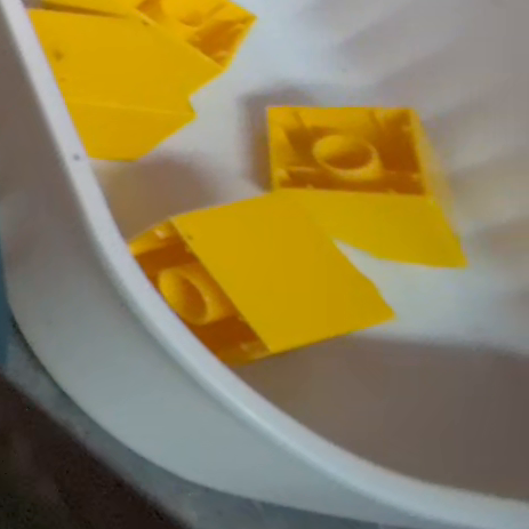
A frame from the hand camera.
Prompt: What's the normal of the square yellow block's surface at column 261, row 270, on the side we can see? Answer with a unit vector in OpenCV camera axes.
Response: x=0.60, y=-0.40, z=-0.69

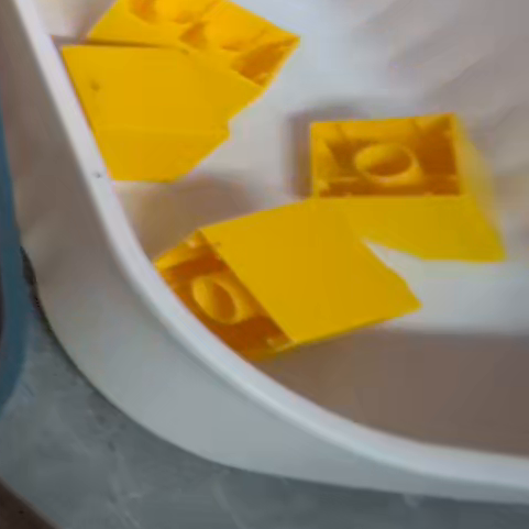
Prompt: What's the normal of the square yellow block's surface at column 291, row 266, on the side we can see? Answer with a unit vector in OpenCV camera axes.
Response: x=0.56, y=-0.41, z=-0.72

